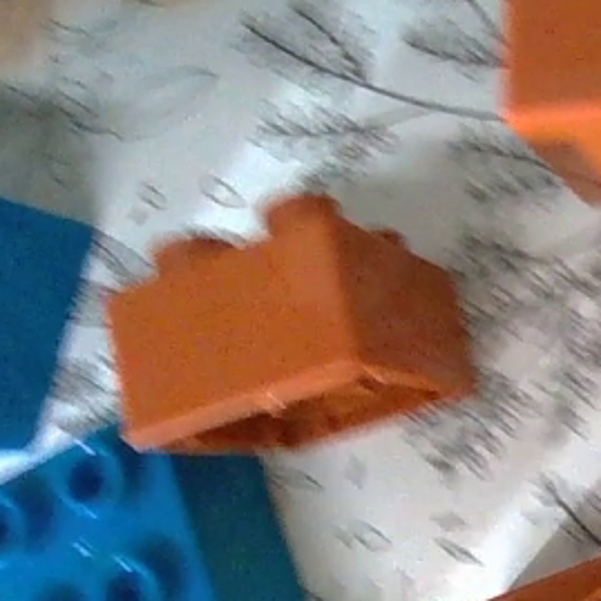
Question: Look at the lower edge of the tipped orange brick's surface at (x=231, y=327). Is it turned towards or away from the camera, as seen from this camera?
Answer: towards the camera

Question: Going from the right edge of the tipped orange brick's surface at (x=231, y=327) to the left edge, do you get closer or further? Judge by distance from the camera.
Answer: further

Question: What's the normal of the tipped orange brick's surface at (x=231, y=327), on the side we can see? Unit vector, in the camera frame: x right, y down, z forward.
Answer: [-0.58, -0.20, -0.79]

